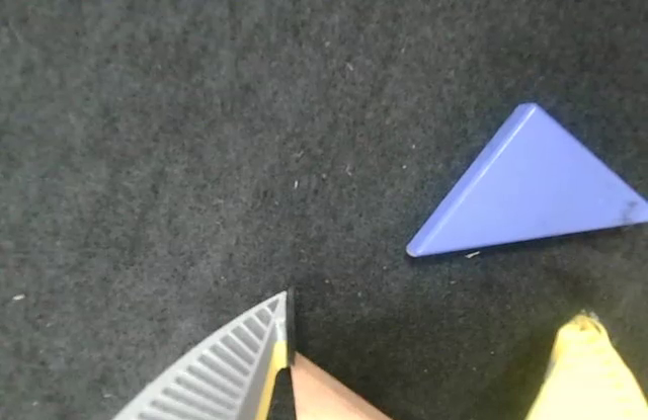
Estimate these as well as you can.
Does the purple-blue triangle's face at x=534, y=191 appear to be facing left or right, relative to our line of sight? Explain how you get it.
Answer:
Normal (right, down, forward): [0.10, 0.16, -0.98]
Result: right
